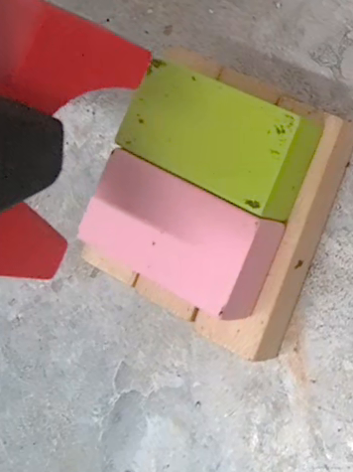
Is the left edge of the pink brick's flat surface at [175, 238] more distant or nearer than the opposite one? More distant.
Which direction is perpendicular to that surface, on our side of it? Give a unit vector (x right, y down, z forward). x=-0.61, y=-0.06, z=-0.79
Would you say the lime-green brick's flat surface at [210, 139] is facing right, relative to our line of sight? No.
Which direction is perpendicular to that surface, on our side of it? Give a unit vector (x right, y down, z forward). x=-0.60, y=-0.11, z=-0.79
